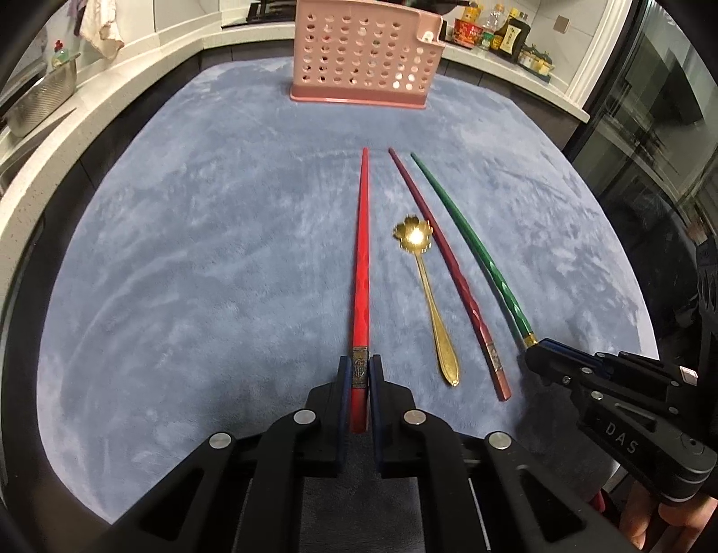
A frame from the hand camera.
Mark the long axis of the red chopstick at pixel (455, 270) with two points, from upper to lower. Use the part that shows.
(389, 148) and (506, 400)
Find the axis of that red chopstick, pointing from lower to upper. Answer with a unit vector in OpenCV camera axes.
[-0.26, -0.85, 0.46]
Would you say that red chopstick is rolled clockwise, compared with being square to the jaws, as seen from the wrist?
No.
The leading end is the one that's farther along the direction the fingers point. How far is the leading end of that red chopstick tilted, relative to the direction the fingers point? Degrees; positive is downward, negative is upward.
-49
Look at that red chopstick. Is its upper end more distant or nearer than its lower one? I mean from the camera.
More distant.
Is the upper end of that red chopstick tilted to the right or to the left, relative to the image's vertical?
To the left.
